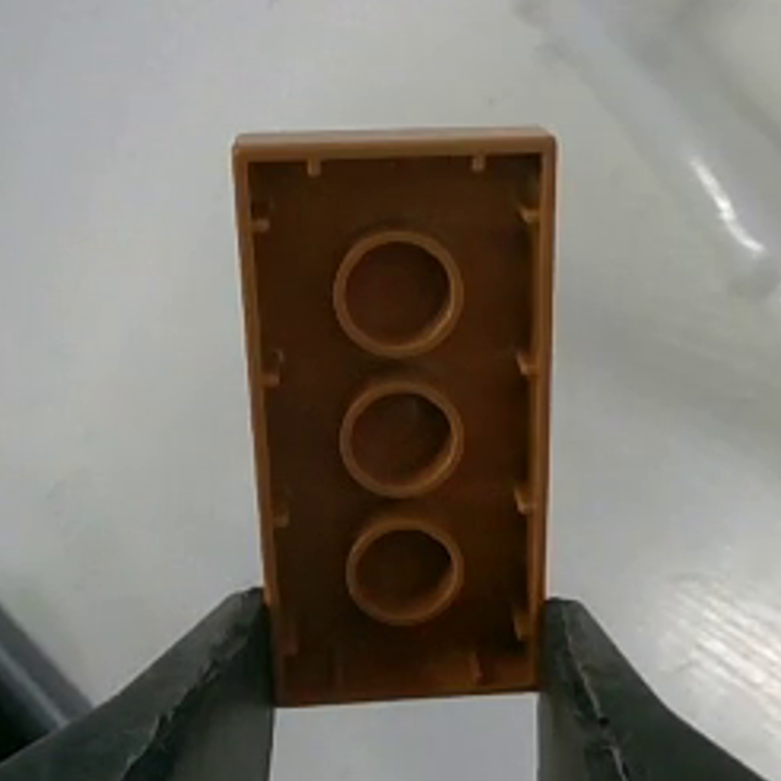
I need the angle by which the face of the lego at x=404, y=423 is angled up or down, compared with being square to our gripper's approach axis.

Up by 25°

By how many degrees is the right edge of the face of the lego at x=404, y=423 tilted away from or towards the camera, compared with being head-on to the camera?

Away from the camera by 4°

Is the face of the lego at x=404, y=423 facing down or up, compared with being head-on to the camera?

Down

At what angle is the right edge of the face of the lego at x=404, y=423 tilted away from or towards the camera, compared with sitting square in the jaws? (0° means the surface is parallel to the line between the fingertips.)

Away from the camera by 7°

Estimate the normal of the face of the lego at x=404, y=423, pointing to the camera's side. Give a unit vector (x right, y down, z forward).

[0.06, 0.35, -0.93]

